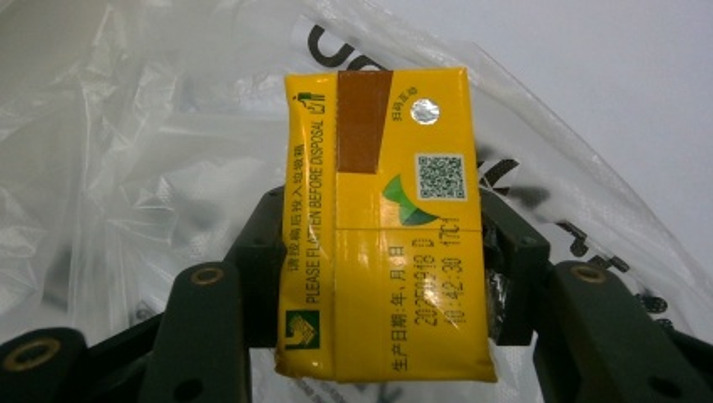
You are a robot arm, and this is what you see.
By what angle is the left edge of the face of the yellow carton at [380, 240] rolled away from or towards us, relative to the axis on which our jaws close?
2° away
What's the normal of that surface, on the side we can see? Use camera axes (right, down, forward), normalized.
[-0.03, -0.24, -0.97]
